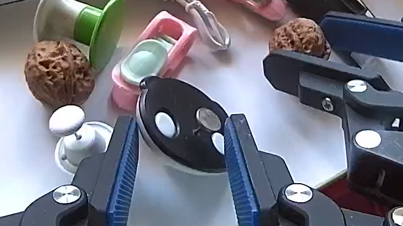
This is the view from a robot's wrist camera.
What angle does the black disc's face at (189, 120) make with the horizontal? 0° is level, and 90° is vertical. 21 degrees.
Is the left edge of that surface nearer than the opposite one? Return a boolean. True
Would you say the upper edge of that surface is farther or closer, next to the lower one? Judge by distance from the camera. Farther.
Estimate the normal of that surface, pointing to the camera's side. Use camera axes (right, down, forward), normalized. x=0.51, y=-0.47, z=-0.72
